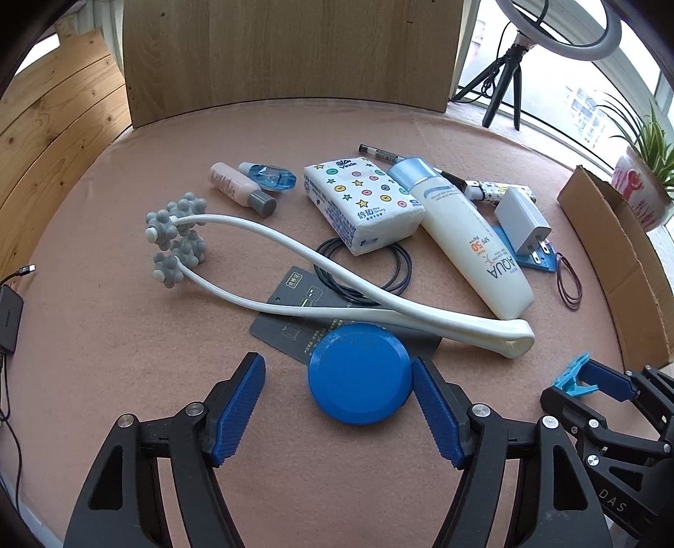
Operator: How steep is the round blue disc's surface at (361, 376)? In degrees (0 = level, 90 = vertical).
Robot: 10°
